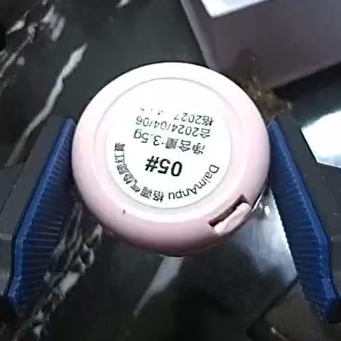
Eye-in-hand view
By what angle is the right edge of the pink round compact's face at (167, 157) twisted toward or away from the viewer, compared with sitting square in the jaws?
Toward by 4°.

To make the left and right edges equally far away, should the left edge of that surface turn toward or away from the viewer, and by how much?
Turn it toward the viewer by 5°.

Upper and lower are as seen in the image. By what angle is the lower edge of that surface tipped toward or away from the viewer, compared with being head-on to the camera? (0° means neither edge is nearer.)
Toward by 17°.

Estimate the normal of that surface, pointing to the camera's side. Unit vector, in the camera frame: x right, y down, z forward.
(-0.08, -0.27, -0.96)

